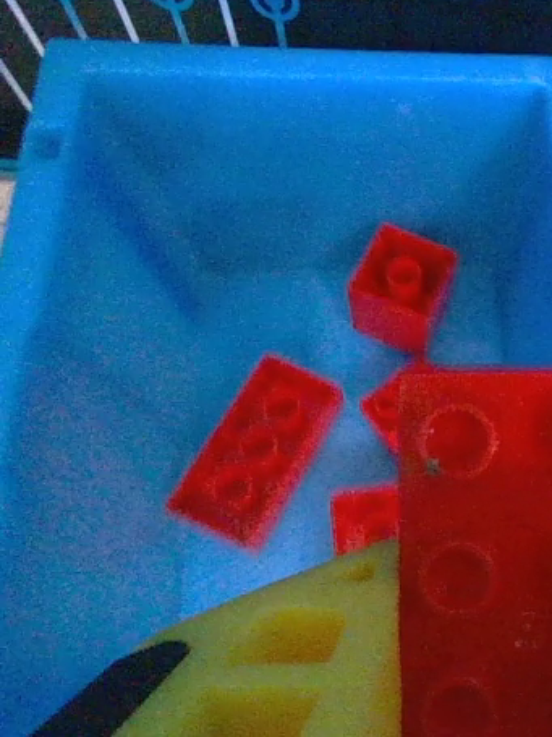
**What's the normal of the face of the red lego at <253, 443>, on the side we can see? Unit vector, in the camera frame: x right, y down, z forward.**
x=-0.06, y=-0.29, z=-0.96

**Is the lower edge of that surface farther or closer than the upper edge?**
closer

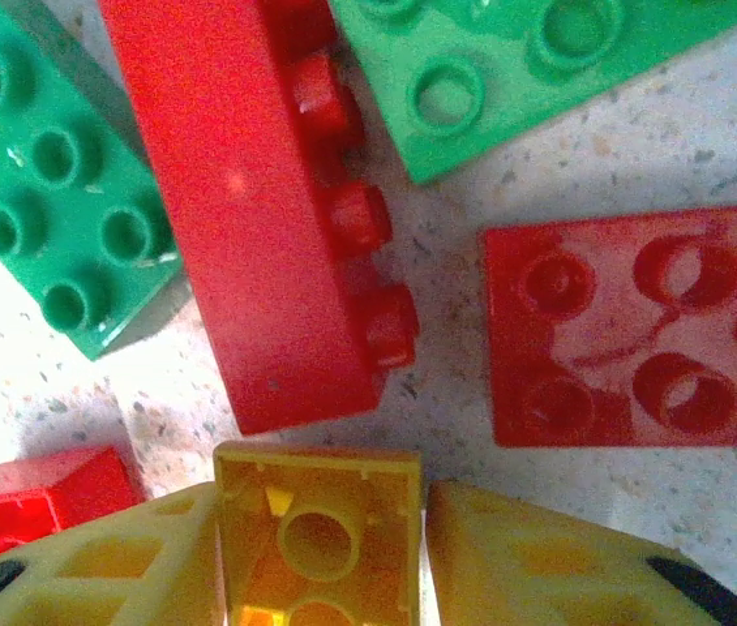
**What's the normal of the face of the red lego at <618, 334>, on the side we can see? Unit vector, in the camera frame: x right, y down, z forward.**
x=-0.10, y=0.13, z=-0.99

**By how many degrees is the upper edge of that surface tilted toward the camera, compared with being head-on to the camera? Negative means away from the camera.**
10

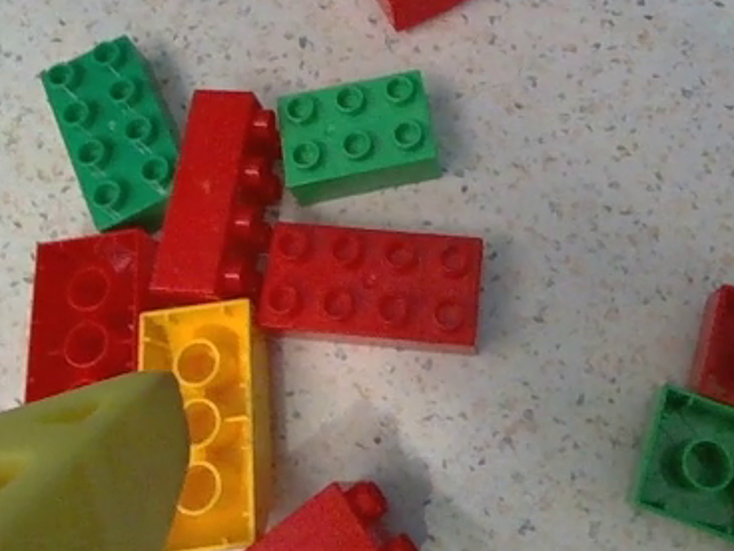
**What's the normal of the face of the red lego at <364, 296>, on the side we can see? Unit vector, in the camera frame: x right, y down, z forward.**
x=-0.14, y=-0.23, z=-0.96

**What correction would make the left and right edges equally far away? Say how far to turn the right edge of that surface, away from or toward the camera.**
turn it away from the camera by 9°

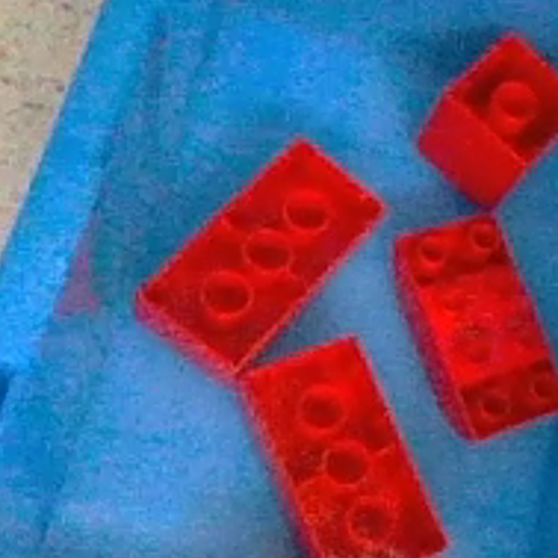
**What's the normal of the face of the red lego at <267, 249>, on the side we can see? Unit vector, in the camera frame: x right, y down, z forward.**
x=0.12, y=-0.28, z=-0.95

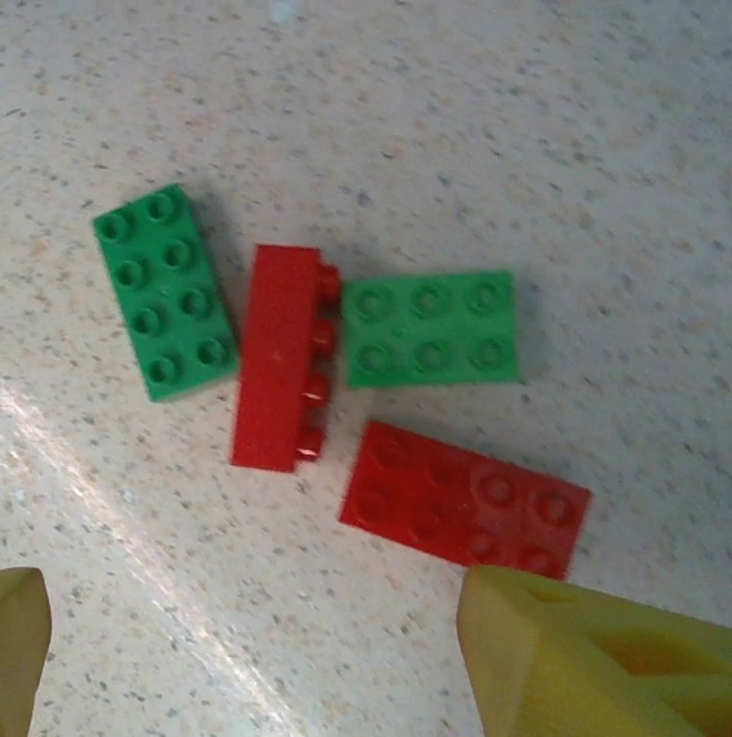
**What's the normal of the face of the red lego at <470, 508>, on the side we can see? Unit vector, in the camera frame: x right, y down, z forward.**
x=0.02, y=-0.04, z=-1.00

